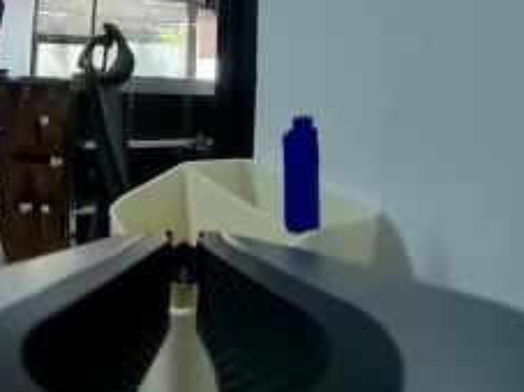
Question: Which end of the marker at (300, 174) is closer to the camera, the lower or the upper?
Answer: upper

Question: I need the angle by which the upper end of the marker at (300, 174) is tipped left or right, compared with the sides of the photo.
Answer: 0 deg

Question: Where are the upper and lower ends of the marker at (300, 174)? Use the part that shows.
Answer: (300, 116) and (300, 234)

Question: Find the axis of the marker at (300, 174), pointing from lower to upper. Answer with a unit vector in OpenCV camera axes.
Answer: [-0.01, -0.94, -0.34]

